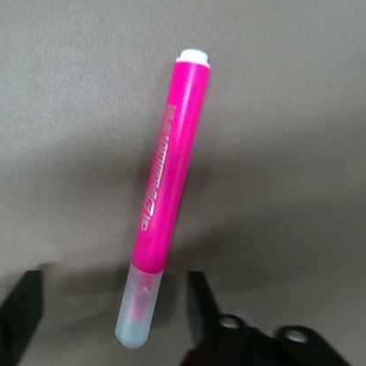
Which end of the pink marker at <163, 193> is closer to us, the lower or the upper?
the upper end
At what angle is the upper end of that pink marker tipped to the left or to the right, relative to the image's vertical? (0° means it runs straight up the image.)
to the right by 12 deg
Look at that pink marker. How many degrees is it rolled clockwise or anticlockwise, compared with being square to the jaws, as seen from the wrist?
clockwise by 12 deg
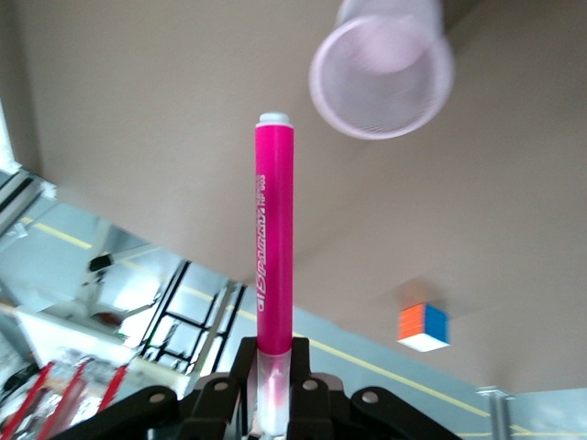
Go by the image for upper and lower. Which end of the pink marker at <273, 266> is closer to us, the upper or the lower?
the upper end
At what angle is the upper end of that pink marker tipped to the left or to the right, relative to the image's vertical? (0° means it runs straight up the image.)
to the right by 1 deg
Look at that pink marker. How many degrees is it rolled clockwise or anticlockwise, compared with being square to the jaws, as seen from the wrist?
clockwise by 2 deg
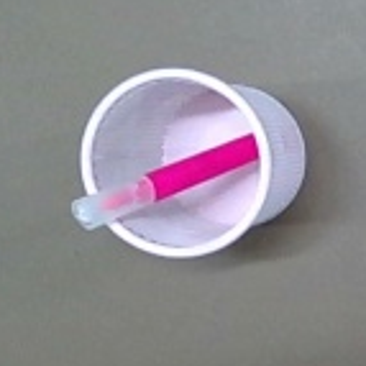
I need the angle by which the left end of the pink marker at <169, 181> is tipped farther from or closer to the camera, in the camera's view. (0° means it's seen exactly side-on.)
closer to the camera by 34 deg
